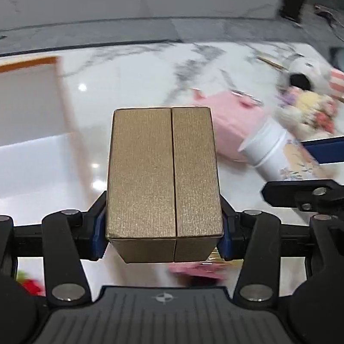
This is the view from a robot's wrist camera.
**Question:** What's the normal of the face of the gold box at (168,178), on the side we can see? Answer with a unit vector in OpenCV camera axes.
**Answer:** [0.01, -0.43, -0.90]

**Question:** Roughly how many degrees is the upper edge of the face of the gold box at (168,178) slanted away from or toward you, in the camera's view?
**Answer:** Away from me by 24°

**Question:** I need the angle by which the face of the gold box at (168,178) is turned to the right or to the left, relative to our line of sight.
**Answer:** 0°

